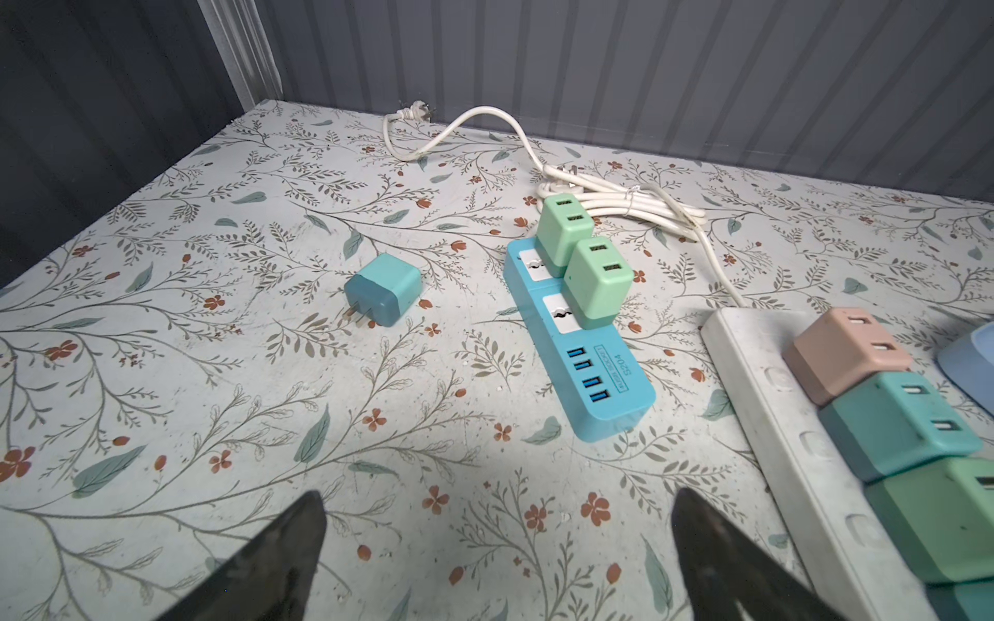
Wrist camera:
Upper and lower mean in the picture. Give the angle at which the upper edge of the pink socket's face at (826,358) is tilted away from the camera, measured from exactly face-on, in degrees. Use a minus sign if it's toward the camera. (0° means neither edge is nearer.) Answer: -4
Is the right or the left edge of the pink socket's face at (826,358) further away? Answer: left
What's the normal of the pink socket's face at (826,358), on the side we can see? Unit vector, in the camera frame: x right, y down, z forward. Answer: [-1.00, 0.01, -0.06]
